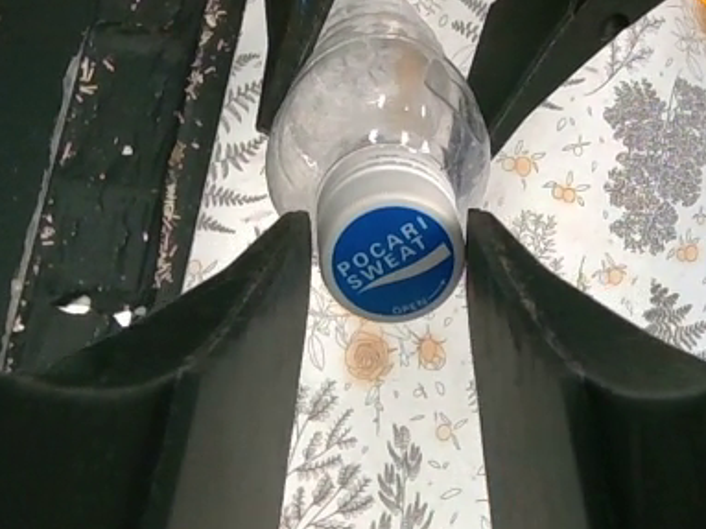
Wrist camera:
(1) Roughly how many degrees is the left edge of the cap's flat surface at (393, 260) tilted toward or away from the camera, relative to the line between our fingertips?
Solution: toward by 4 degrees
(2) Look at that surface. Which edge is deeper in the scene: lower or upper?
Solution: lower
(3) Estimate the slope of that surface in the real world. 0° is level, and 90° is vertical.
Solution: 33 degrees
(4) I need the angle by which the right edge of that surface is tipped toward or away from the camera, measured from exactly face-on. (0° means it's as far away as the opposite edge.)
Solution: away by 4 degrees
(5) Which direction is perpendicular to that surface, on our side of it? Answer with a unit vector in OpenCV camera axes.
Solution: [0.01, 0.51, -0.86]
